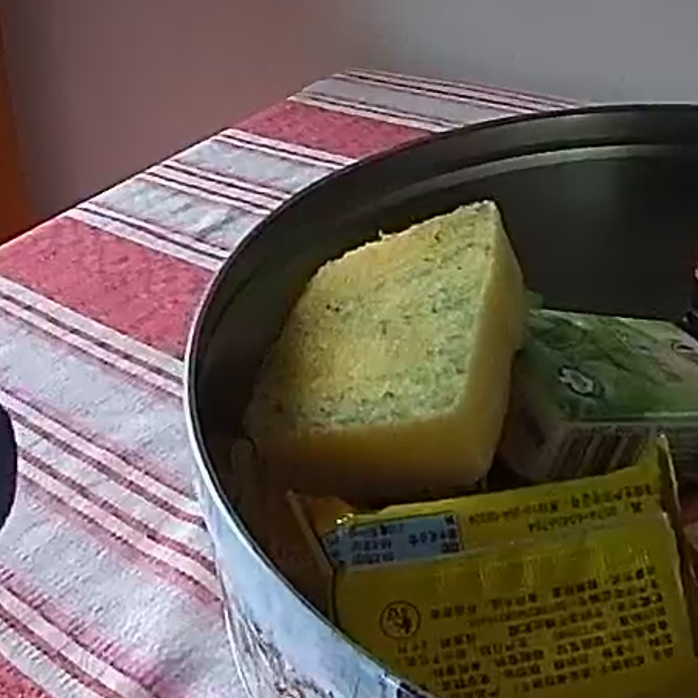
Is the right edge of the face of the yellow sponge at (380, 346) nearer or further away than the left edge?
Nearer.

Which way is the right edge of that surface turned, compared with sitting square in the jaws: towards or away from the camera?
Towards the camera.

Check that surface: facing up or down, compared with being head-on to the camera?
Up.

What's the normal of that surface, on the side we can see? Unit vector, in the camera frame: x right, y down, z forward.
(-0.47, -0.67, -0.58)

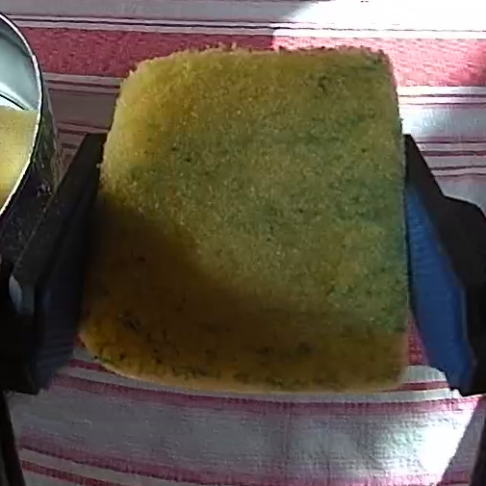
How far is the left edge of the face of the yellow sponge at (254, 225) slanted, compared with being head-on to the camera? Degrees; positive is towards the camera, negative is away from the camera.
-1

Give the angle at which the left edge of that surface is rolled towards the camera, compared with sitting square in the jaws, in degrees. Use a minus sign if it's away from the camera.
-3

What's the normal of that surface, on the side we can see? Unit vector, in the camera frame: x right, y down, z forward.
(-0.03, -0.26, -0.97)

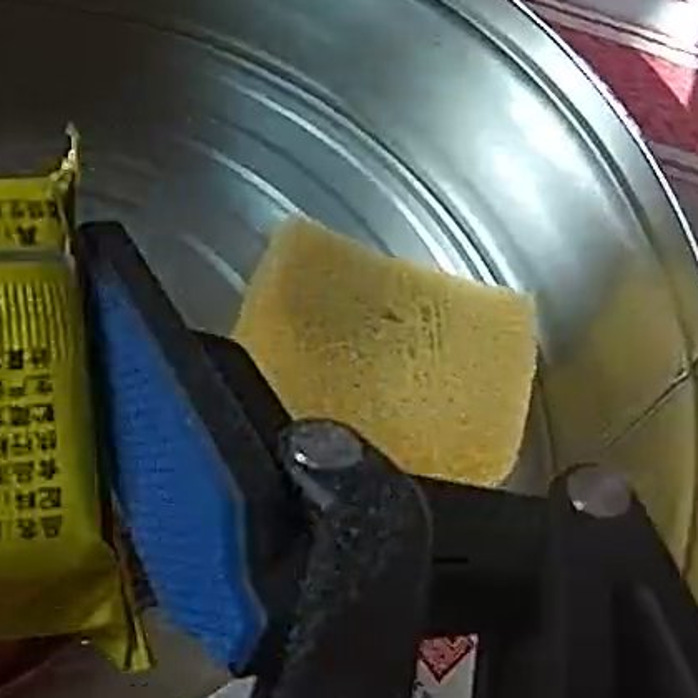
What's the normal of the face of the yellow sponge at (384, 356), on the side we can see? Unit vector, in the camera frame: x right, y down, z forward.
(0.38, -0.48, -0.79)

